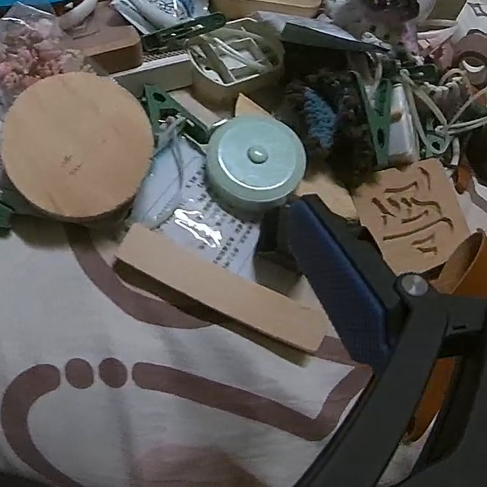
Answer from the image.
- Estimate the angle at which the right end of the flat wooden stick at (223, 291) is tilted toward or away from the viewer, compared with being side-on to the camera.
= Away by 7 degrees
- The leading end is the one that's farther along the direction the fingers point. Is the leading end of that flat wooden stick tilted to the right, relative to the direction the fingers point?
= No
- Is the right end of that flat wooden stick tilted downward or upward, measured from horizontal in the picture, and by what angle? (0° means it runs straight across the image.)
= Down by 26 degrees
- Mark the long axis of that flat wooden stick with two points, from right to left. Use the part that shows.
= (324, 337) and (124, 239)
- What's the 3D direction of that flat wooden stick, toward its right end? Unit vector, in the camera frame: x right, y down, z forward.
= x=0.88, y=0.45, z=0.10
